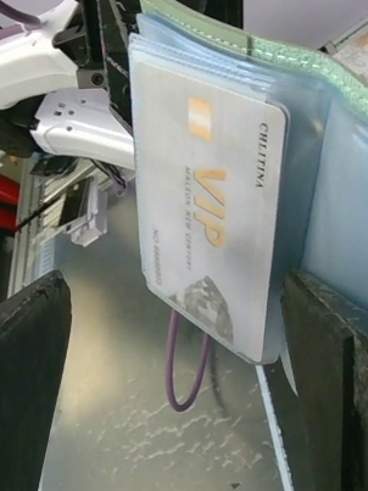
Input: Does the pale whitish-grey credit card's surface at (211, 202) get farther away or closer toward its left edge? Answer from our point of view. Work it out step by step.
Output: Normal (right, down, forward): x=-0.75, y=0.40, z=-0.53
Result: Farther away
